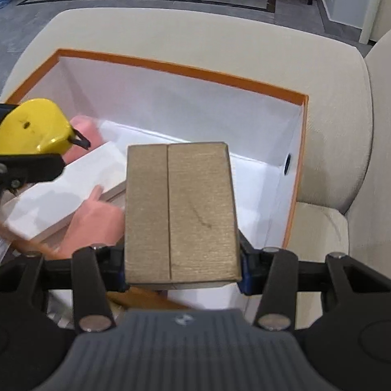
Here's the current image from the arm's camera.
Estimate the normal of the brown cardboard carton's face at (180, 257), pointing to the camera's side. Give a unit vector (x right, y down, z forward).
(-0.05, -0.47, -0.88)

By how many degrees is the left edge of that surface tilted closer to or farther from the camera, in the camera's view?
5 degrees farther from the camera.

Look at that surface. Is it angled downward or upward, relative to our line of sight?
Upward.

